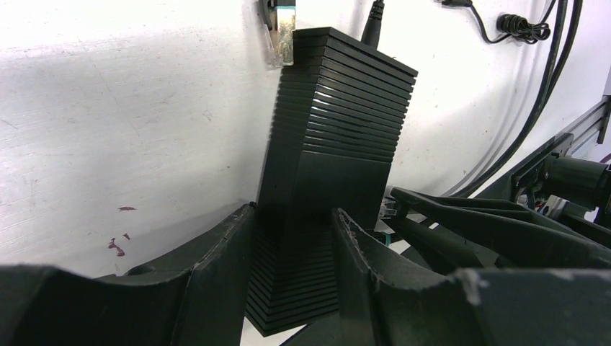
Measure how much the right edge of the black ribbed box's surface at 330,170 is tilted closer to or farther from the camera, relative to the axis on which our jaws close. farther by 34°
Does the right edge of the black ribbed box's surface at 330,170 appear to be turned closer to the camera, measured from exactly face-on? no
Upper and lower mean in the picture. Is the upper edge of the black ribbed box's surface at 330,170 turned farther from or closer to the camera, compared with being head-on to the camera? closer
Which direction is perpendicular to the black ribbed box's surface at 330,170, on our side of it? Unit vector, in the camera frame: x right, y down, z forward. (0.56, 0.24, -0.79)
